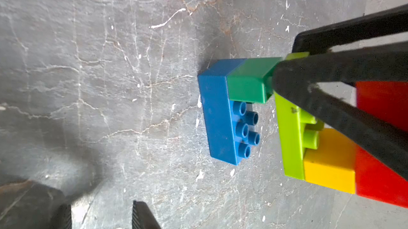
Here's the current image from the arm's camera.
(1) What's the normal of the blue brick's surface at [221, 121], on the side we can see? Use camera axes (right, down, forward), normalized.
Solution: (-0.49, 0.45, -0.75)
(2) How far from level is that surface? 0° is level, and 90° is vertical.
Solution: 90 degrees
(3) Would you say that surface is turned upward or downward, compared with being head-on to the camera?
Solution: Downward
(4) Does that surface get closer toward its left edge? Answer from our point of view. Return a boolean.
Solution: False
